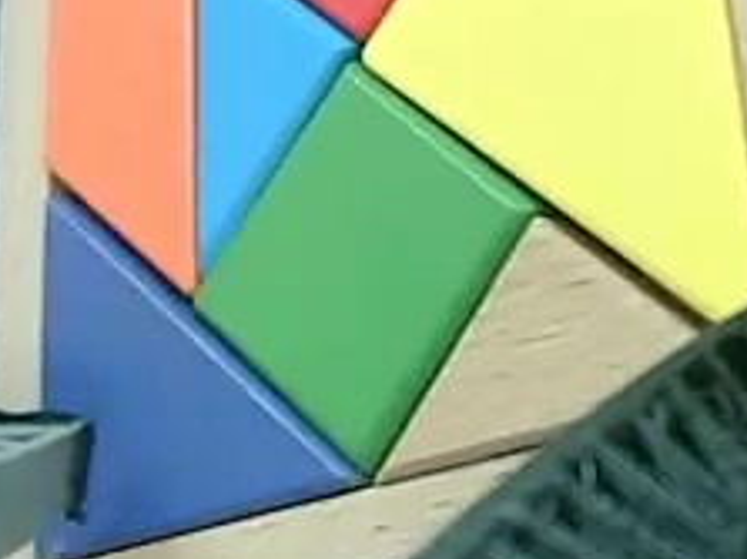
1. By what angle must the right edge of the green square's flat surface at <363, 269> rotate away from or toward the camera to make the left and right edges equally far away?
Turn it 43 degrees away from the camera.
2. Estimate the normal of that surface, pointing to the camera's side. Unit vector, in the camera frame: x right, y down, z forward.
x=-0.67, y=-0.13, z=-0.73
